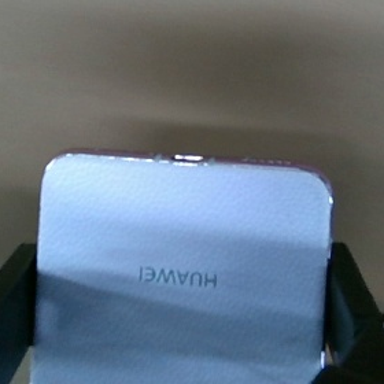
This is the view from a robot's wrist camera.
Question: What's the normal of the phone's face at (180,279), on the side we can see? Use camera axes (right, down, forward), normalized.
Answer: x=-0.08, y=0.20, z=-0.98

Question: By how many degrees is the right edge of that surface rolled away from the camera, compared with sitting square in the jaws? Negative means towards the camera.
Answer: -2

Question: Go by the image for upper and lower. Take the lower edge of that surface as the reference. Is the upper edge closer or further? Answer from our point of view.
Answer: closer

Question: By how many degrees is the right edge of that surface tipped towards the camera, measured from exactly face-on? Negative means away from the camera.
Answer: 6

